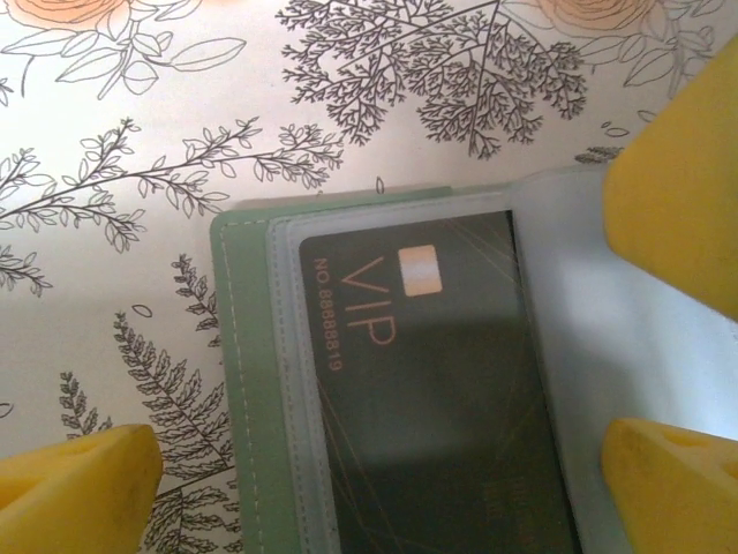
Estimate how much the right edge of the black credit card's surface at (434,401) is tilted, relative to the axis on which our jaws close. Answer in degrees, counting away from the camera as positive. 5
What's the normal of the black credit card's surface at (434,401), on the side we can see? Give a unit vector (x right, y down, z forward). x=0.06, y=-0.16, z=-0.99
